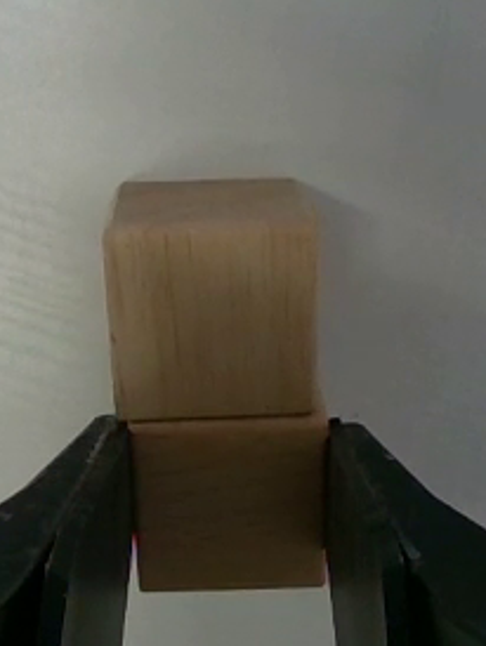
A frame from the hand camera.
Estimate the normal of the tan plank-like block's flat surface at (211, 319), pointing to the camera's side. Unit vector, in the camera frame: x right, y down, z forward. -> (0.02, 0.33, -0.94)
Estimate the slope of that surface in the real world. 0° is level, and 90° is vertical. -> 3 deg
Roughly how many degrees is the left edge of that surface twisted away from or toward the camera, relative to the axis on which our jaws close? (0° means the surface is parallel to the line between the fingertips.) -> 1 deg toward
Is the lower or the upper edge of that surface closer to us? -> Upper
